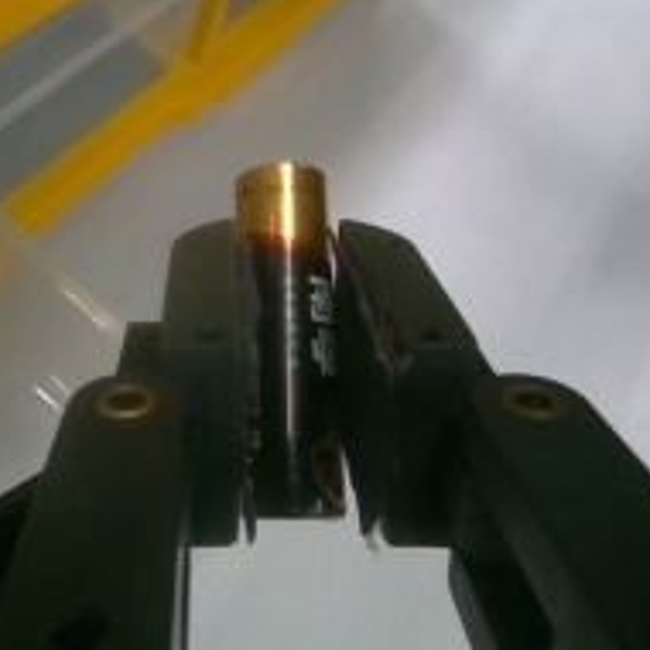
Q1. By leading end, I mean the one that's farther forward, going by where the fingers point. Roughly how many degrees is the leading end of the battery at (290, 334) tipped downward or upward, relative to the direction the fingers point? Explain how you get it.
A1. Ends: upper (280, 162); lower (300, 516)
Axis, lower to upper (right, down, forward): x=-0.07, y=-0.90, z=0.43
Fingers: x=-0.14, y=-0.41, z=0.90
Result: 40 deg up.

